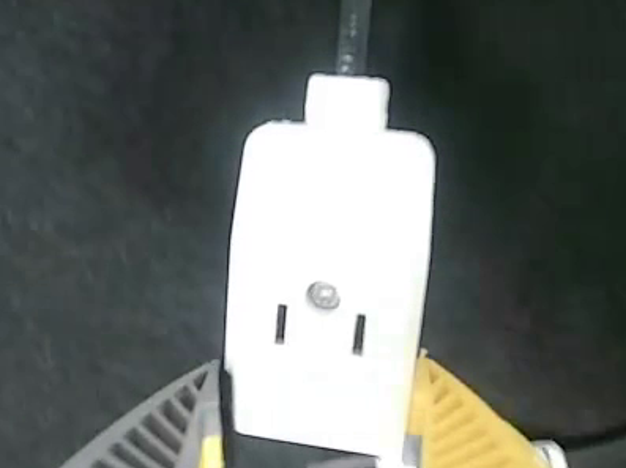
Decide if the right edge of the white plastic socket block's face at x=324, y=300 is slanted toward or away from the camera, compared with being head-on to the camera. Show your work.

Normal (right, down, forward): x=-0.19, y=0.08, z=-0.98
Result: Toward the camera

